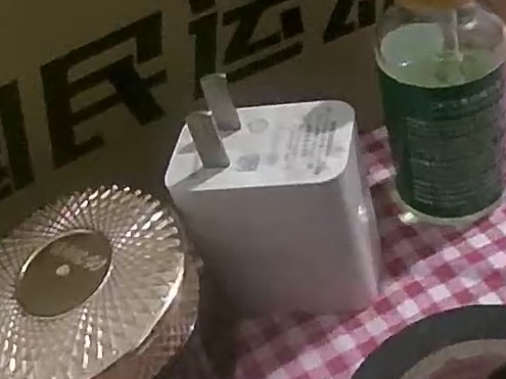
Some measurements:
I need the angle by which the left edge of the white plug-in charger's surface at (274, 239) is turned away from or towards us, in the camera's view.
10° away
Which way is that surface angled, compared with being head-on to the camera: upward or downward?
down
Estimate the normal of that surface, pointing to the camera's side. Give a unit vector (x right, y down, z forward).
x=-0.15, y=0.70, z=-0.70
